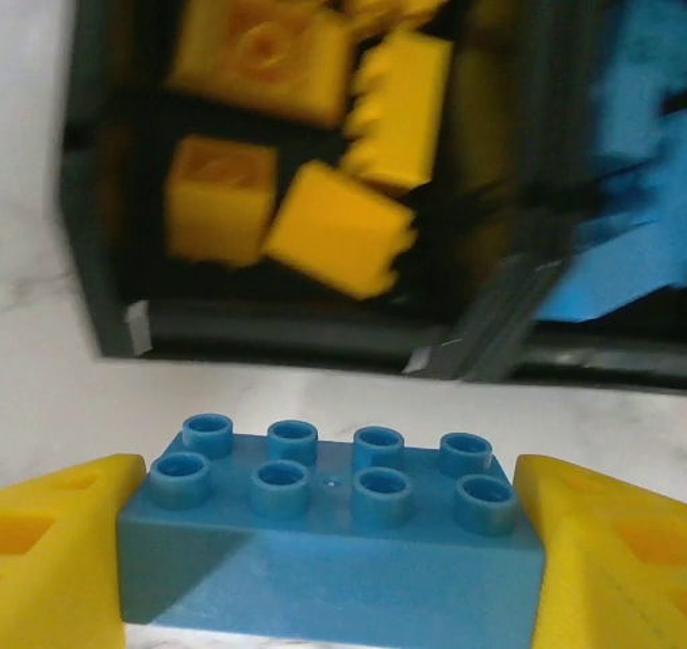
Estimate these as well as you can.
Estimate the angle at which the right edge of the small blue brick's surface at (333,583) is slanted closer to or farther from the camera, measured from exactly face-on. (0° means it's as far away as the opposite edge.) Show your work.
Normal (right, down, forward): (-0.03, 0.20, -0.98)
Result: Closer to the camera by 3 degrees.
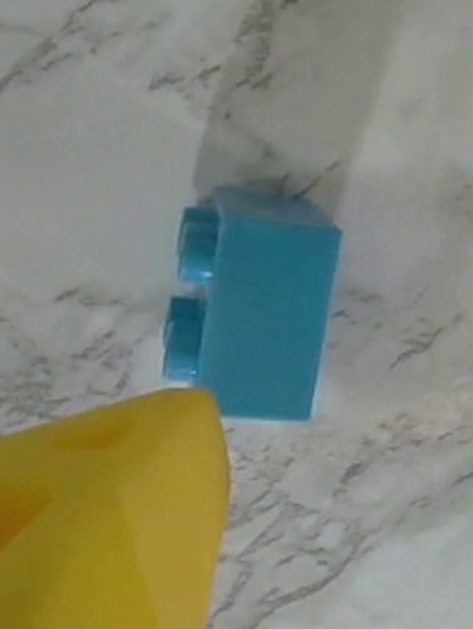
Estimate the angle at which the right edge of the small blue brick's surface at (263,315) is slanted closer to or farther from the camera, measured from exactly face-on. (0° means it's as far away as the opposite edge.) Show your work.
Normal (right, down, forward): (0.06, 0.26, -0.96)
Result: Farther from the camera by 5 degrees.
